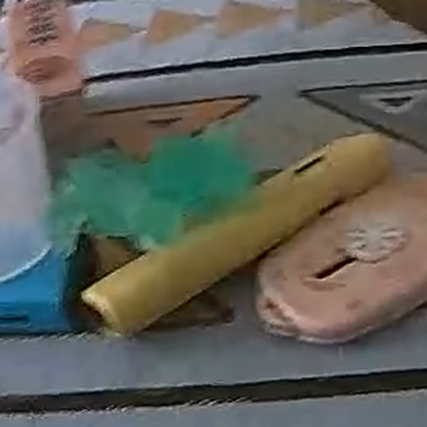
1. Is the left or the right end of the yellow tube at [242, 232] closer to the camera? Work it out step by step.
Ends: right [388, 141]; left [97, 324]
Axis, left to right (right, down, forward): x=0.80, y=-0.49, z=0.35
Result: Left.
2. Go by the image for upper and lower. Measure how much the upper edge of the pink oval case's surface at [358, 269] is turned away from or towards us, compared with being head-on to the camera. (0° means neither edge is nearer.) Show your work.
Normal (right, down, forward): x=-0.22, y=-0.72, z=-0.65
Result: Away by 43 deg.
